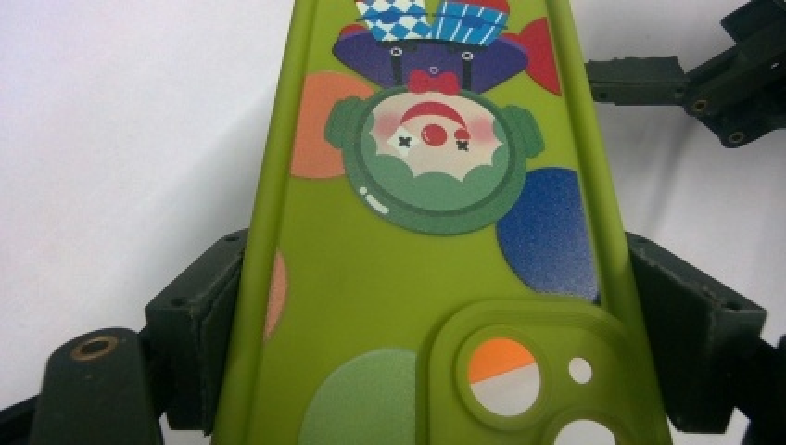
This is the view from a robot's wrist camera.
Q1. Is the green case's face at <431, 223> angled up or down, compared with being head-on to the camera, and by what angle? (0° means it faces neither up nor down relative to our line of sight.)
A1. up by 23°

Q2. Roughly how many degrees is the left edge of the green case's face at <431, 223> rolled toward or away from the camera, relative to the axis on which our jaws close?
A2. toward by 3°

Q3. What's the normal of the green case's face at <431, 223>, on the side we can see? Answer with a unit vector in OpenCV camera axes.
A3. (0.04, -0.39, -0.92)

